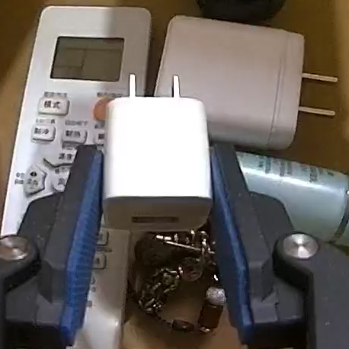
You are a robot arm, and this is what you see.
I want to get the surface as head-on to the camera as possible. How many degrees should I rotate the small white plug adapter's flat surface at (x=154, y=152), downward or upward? Turn it 23° downward.
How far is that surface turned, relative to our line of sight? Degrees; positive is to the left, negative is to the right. -4
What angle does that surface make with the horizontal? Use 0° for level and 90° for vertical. 19°.
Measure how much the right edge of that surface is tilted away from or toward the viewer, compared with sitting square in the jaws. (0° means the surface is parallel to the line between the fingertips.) 3° away from the viewer.
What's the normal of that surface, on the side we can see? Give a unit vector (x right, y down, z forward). [0.10, -0.35, -0.93]
